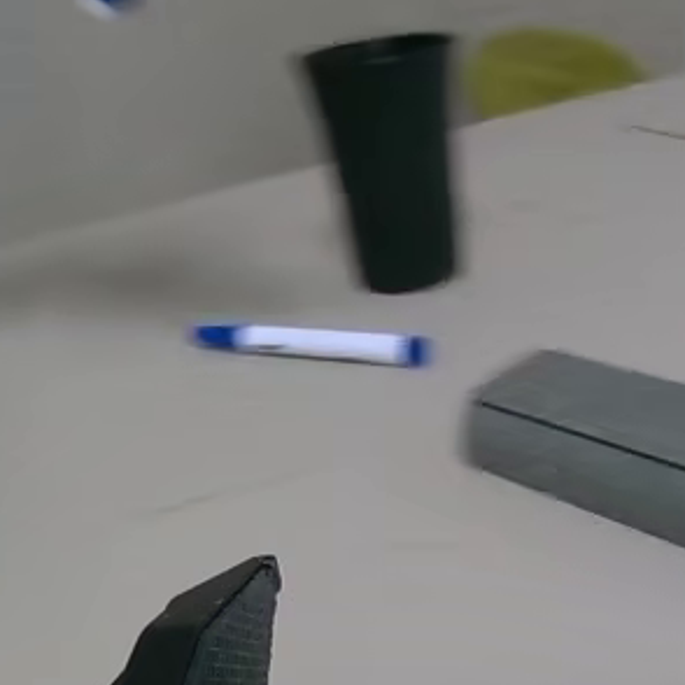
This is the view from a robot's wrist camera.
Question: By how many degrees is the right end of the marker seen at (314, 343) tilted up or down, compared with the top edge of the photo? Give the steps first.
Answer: Ends: right (429, 353); left (194, 334)
Result: down by 5 degrees

